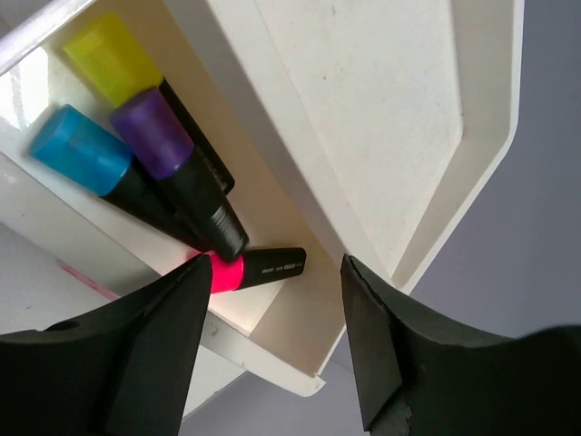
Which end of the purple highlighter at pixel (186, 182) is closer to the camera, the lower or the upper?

upper

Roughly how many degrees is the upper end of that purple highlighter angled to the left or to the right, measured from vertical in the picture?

34° left

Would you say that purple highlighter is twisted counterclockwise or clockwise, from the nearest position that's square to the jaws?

CCW

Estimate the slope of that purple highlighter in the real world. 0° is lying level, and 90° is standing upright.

0°

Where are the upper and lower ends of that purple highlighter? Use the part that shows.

(129, 98) and (238, 257)

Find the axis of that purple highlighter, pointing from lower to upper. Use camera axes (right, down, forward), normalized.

x=-0.33, y=-0.69, z=-0.64

